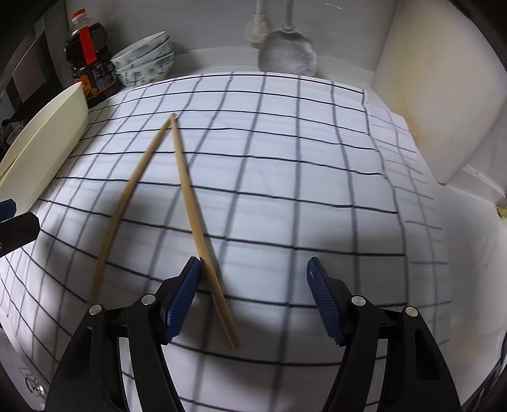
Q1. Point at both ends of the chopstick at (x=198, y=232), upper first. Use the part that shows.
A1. (x=173, y=113) and (x=237, y=347)

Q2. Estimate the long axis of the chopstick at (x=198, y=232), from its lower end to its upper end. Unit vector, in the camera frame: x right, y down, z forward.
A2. [-0.36, -0.80, 0.48]

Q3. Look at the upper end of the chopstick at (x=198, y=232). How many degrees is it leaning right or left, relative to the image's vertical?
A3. left by 15°

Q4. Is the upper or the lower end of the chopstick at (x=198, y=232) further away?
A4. the upper end

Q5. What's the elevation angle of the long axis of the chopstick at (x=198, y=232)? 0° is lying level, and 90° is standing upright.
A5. 0°

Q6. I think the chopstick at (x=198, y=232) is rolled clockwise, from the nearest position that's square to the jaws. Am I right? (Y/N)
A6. N

